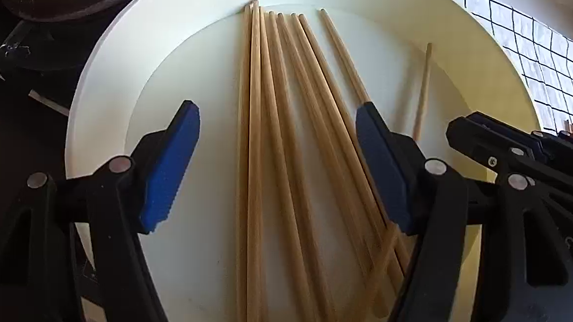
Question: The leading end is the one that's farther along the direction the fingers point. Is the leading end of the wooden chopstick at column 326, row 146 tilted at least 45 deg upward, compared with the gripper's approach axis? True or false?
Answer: False.

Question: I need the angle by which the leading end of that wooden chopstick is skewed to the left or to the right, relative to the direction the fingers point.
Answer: To the left by 17 deg.

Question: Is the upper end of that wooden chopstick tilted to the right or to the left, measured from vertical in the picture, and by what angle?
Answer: To the left by 19 deg.

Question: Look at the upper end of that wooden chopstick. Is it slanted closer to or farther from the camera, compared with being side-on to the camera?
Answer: Farther from the camera.

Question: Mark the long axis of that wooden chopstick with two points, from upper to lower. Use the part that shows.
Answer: column 280, row 13 and column 371, row 277

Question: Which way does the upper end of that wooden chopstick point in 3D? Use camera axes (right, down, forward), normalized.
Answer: [-0.25, -0.93, 0.25]

